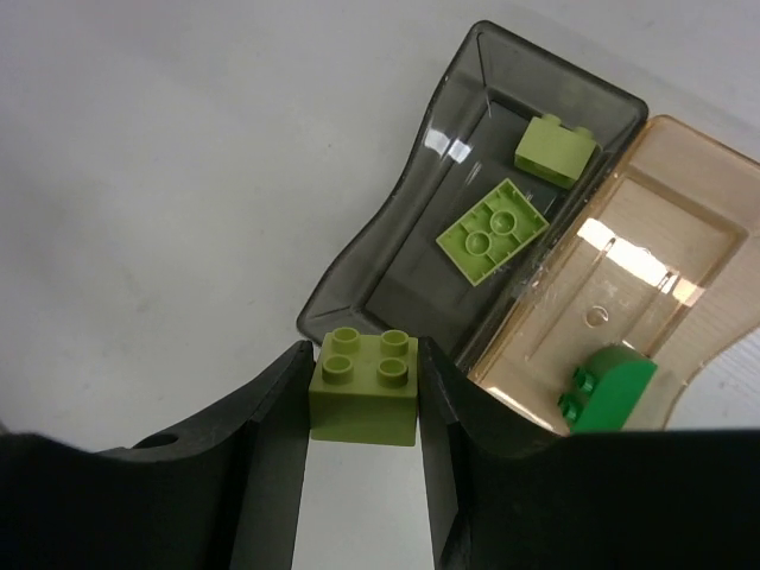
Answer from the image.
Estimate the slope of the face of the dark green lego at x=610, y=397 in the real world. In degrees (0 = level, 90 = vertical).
3°
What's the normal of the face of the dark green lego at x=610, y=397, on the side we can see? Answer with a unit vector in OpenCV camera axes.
x=-0.25, y=0.02, z=-0.97
